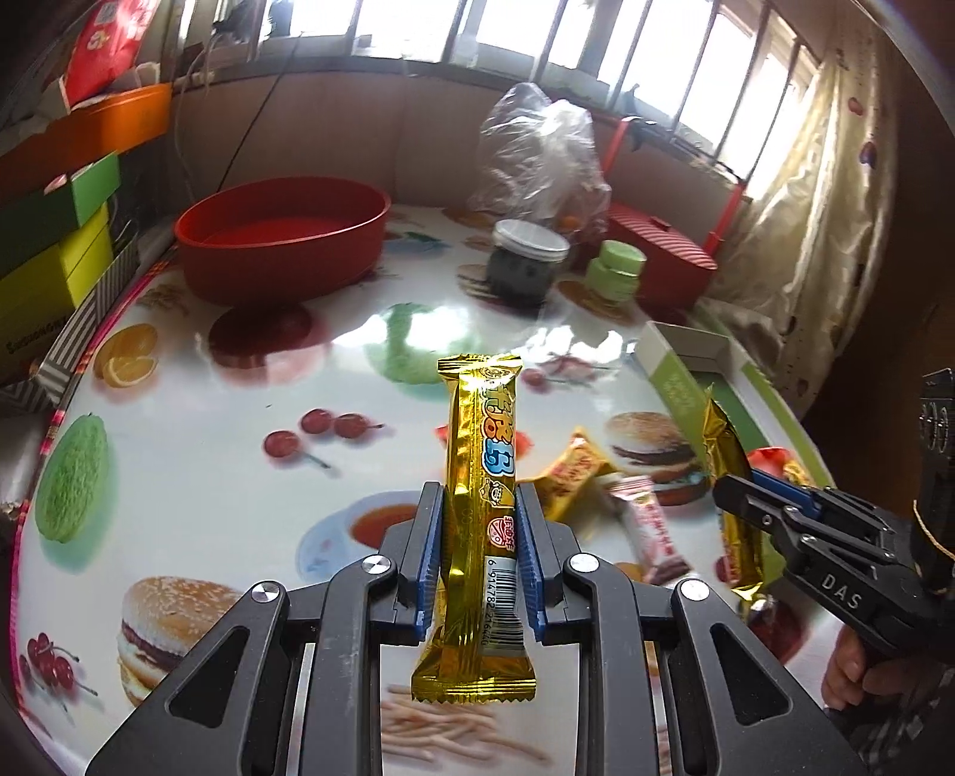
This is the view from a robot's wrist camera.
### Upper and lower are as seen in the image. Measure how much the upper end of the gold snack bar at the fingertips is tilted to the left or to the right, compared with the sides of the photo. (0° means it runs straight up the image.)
1° right

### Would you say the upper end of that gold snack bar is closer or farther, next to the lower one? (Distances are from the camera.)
farther

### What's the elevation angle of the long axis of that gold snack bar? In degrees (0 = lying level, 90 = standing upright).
6°

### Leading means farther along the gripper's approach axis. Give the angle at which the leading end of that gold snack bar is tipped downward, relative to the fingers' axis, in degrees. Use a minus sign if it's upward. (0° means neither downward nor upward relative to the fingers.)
-38

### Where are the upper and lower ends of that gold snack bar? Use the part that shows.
(484,352) and (475,706)

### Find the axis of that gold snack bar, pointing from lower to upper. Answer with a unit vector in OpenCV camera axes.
x=0.02, y=-0.78, z=0.62

